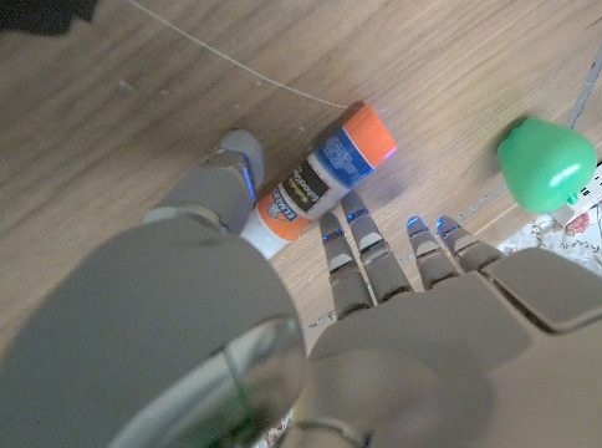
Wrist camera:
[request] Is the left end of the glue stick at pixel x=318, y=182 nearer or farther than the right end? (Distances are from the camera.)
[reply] Farther.
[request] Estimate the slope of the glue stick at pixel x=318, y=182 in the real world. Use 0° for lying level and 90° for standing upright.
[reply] 2 deg.
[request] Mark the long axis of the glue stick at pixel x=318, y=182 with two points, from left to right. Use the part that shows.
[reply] x=252, y=246 and x=381, y=122
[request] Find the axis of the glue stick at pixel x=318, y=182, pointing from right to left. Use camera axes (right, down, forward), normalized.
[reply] (-0.69, 0.63, 0.36)
